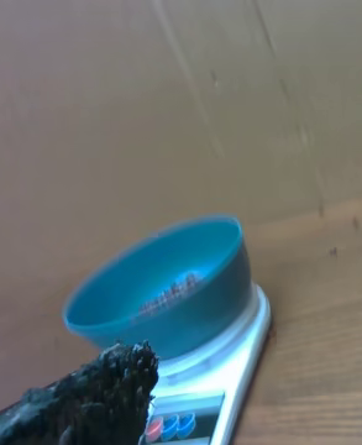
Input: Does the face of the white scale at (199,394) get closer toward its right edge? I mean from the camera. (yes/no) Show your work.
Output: Normal (right, down, forward): [-0.44, -0.81, -0.38]
Result: yes
